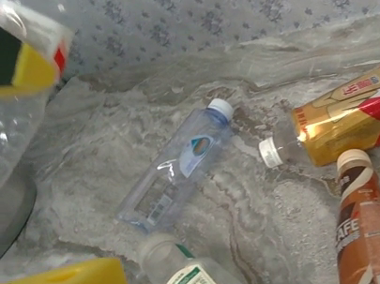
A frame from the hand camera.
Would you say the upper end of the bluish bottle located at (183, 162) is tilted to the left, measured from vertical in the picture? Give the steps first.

Ends: upper (226, 101); lower (137, 229)
Result: no

